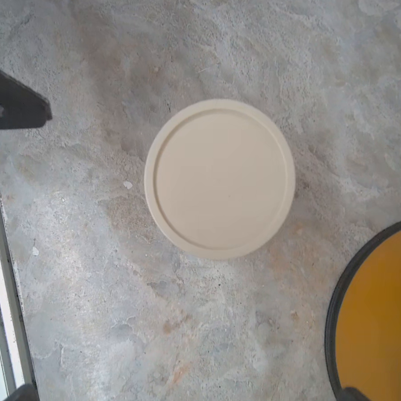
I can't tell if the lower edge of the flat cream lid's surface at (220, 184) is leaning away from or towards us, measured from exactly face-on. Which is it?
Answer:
towards us
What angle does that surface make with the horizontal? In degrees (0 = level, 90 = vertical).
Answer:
4 degrees
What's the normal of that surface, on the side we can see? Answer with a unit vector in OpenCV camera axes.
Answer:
[-0.02, -0.12, -0.99]
